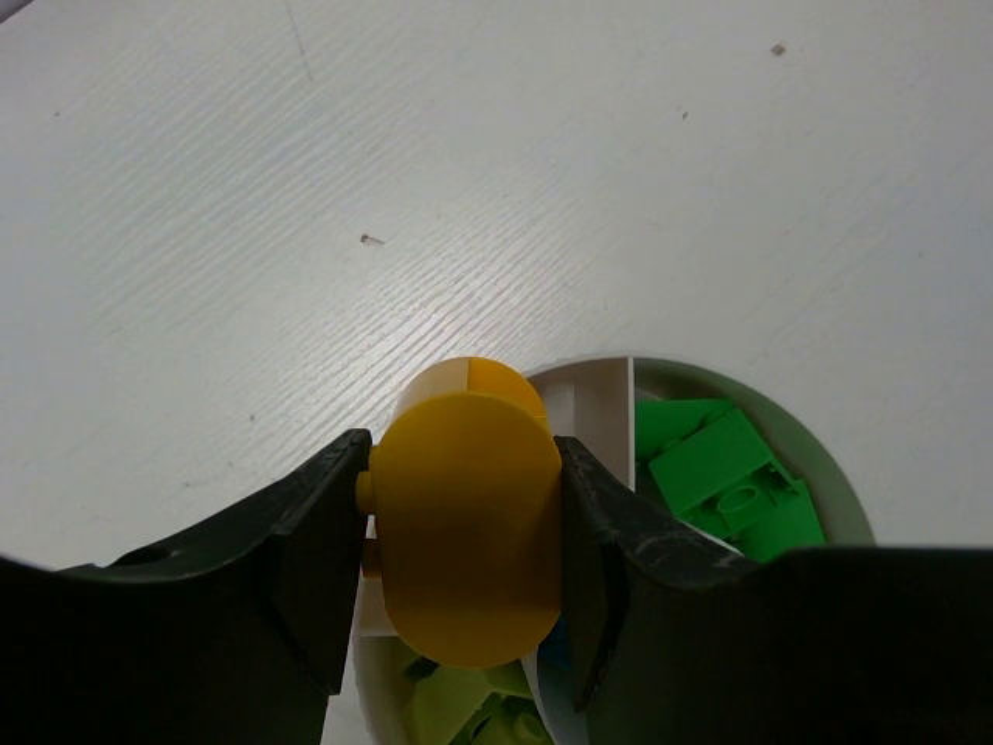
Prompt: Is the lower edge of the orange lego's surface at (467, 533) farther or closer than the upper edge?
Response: farther

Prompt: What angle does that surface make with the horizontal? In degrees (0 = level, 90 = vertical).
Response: 14°

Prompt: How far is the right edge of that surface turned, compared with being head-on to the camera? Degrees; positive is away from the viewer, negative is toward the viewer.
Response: -3

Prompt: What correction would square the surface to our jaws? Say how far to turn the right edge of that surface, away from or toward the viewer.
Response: 0°

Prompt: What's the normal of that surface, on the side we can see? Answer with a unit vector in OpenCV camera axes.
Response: (0.00, 0.17, -0.99)

